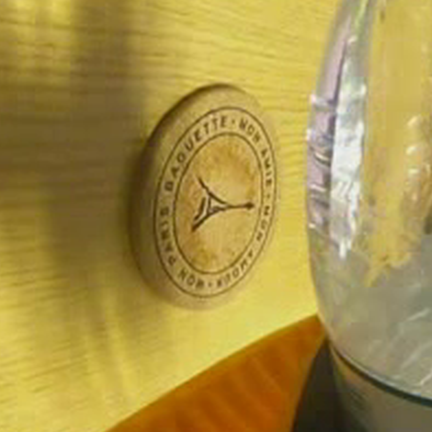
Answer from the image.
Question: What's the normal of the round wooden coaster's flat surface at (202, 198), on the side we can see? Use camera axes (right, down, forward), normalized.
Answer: (0.81, 0.15, -0.57)

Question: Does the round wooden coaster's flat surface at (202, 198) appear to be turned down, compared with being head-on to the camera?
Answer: yes

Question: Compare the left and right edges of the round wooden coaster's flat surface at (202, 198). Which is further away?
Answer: the right edge

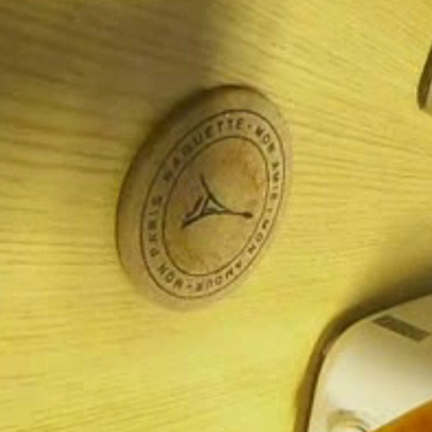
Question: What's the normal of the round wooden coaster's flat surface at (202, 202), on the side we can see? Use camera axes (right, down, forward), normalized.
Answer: (0.73, 0.30, -0.61)

